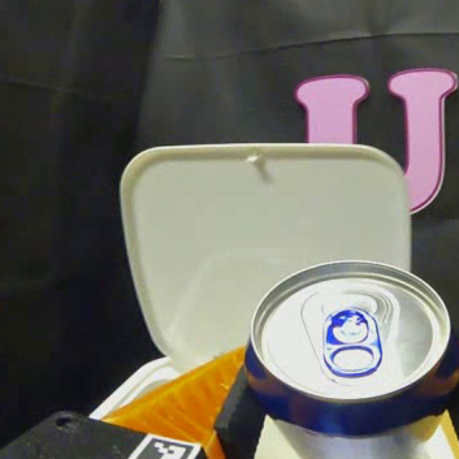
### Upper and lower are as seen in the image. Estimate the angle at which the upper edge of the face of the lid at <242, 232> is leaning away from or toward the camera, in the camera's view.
19° toward

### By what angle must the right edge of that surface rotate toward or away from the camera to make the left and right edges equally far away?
turn it 16° away from the camera

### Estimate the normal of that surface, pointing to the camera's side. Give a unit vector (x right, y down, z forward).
(-0.30, 0.30, -0.90)

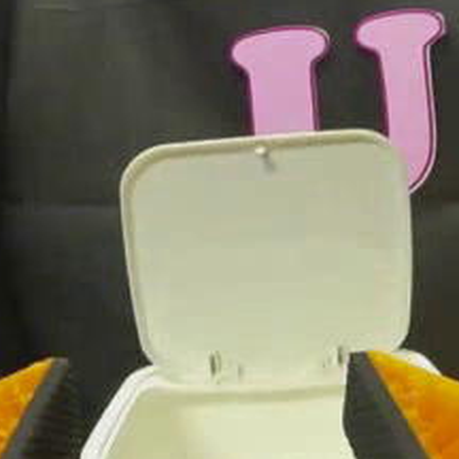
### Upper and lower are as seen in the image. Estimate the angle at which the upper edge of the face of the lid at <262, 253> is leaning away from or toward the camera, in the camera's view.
20° toward

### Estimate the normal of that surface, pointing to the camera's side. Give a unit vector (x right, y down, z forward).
(-0.09, 0.31, -0.95)

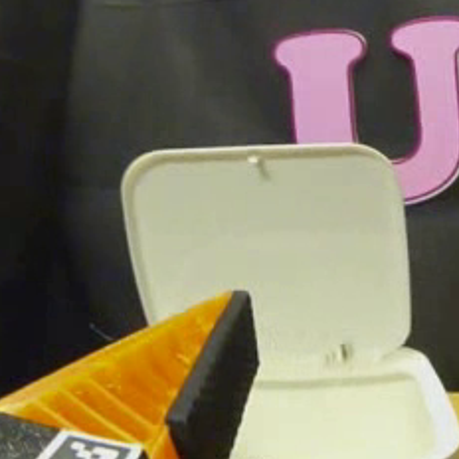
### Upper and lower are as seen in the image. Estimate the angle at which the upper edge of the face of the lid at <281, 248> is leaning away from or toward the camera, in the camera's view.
22° toward

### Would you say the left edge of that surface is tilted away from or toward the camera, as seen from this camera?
away

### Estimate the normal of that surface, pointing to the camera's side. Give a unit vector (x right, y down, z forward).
(-0.21, 0.34, -0.92)

